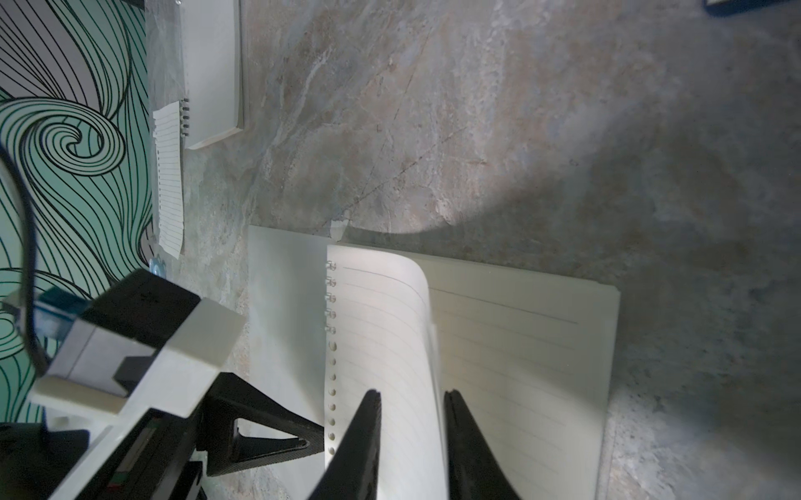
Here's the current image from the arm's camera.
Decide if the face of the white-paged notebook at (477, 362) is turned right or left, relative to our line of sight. Left.
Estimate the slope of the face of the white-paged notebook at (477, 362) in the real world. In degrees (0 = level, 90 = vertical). 4°.
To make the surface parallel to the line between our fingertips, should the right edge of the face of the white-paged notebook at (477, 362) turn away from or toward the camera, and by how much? Turn it 34° away from the camera.
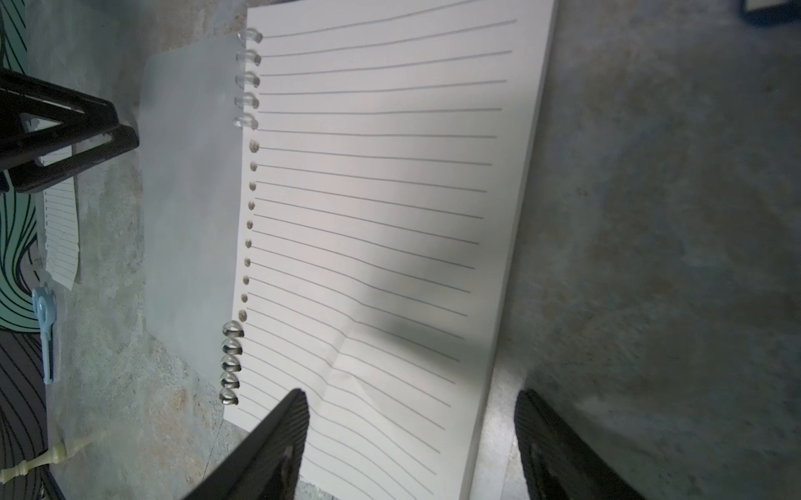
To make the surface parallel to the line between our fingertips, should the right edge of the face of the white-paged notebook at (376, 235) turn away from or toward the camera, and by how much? Turn it 28° away from the camera.
